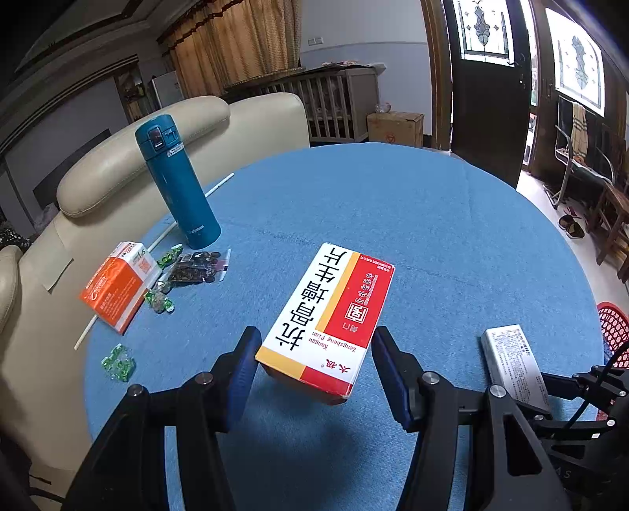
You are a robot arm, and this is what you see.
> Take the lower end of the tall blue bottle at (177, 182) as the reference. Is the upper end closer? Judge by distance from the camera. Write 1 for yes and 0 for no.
1
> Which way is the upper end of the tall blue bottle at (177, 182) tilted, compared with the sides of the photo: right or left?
left
